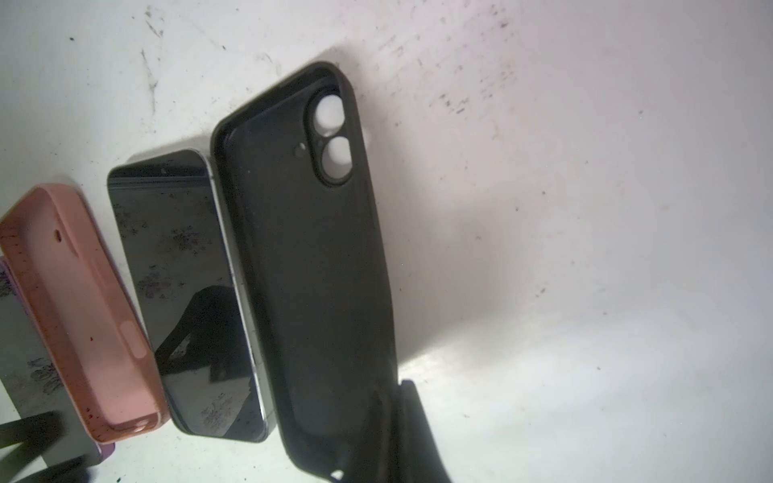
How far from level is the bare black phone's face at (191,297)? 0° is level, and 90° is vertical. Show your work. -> Normal (right, down, forward): [-0.27, 0.18, -0.95]
Up: [-0.25, 0.17, -0.95]
Result: 1°
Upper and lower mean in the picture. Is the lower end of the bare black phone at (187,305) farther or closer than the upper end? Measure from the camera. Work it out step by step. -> Ends: lower (224,464); upper (151,150)
Axis, upper to lower (right, down, forward): [0.13, 0.98, 0.16]
Result: farther
